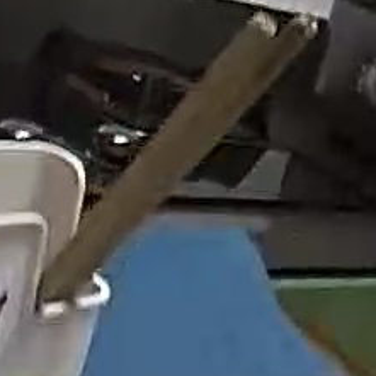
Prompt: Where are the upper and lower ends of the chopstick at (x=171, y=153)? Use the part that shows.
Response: (x=299, y=3) and (x=40, y=302)

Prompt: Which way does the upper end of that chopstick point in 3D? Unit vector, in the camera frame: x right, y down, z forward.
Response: [0.57, -0.62, -0.54]

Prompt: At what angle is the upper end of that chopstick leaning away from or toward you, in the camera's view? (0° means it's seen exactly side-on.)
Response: 33° toward.

